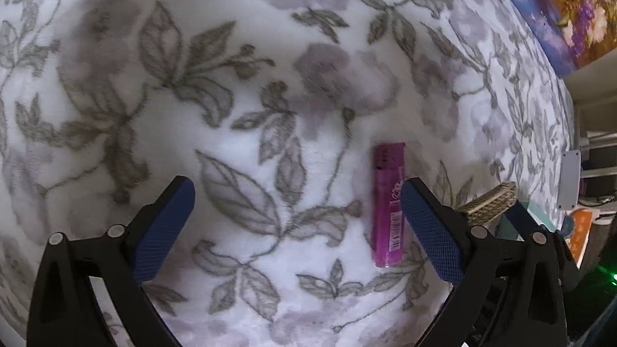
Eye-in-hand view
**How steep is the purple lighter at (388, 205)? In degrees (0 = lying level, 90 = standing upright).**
2 degrees

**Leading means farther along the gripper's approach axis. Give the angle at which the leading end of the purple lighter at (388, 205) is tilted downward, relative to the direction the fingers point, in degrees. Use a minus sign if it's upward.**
-68

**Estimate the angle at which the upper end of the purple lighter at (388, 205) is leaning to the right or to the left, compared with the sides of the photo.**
to the right by 1 degree

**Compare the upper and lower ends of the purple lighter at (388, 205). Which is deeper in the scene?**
the lower end

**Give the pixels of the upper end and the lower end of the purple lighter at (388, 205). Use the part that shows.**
(387, 143) and (384, 267)

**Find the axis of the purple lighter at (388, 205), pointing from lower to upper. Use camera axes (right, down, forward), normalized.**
(-0.04, -0.99, -0.16)

